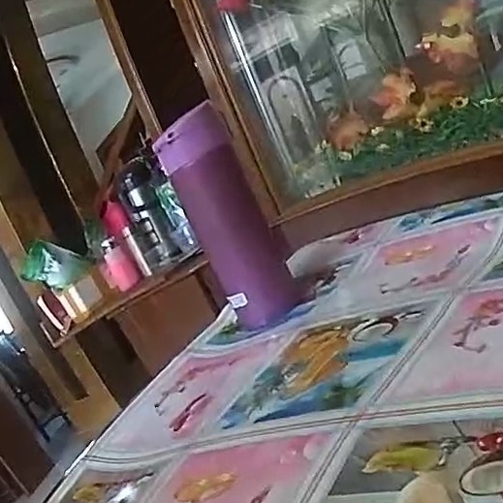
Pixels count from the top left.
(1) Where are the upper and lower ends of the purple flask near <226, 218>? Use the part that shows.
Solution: <179, 115> and <277, 323>
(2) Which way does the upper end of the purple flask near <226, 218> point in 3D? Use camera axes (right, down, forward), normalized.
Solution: (-0.46, -0.88, -0.12)
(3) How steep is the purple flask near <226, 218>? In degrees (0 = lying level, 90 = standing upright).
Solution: 90°
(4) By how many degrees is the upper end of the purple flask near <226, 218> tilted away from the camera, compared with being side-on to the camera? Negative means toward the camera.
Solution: -3
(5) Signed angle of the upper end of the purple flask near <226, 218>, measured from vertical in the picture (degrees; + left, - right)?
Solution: 25
